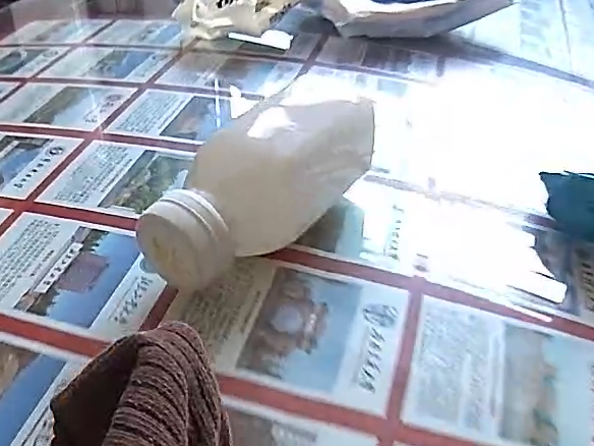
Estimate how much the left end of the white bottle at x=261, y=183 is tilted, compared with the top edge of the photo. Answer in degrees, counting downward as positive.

38

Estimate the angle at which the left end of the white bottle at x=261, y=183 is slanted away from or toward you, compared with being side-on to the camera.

toward by 35°

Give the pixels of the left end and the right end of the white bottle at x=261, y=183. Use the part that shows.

x=151, y=270 and x=371, y=99

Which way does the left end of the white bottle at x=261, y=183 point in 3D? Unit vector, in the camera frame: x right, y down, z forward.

x=-0.64, y=0.54, z=-0.54

